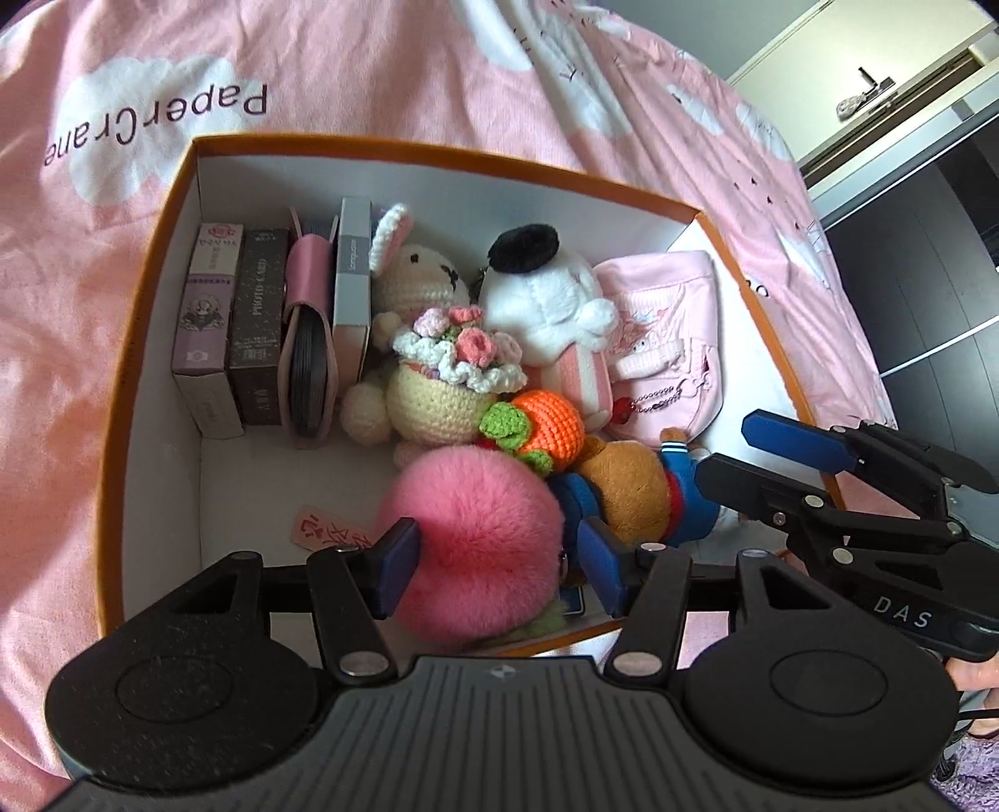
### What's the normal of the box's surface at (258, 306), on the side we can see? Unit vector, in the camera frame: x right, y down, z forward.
x=0.31, y=-0.44, z=-0.84

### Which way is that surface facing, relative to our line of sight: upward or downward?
Up

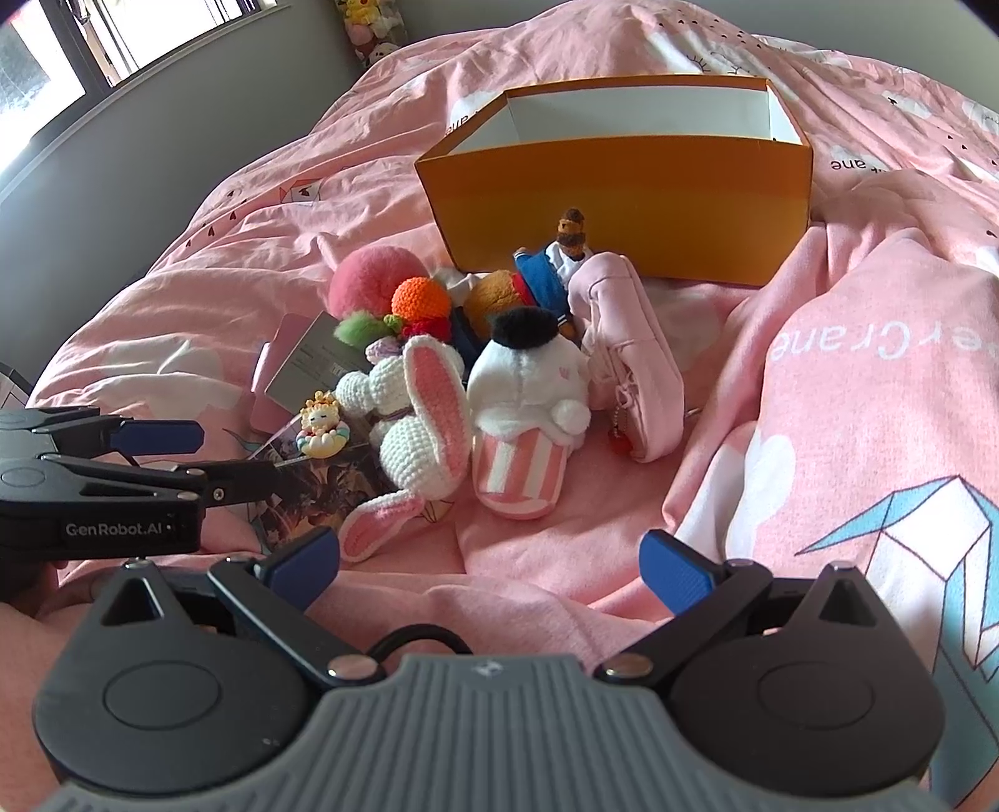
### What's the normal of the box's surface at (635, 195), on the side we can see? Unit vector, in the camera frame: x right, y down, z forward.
x=-0.39, y=0.73, z=-0.56

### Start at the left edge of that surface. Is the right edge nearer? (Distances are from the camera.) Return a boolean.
True

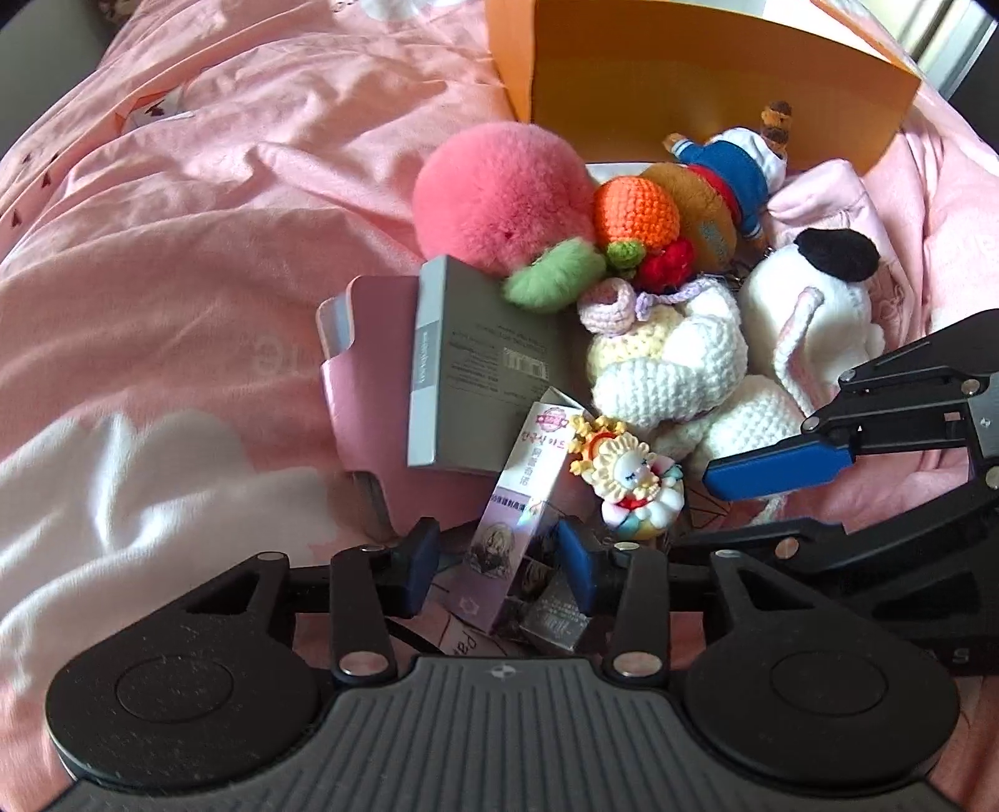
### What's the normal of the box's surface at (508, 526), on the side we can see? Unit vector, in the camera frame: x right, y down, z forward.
x=-0.54, y=-0.45, z=-0.71

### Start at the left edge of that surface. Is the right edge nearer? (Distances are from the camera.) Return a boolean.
True

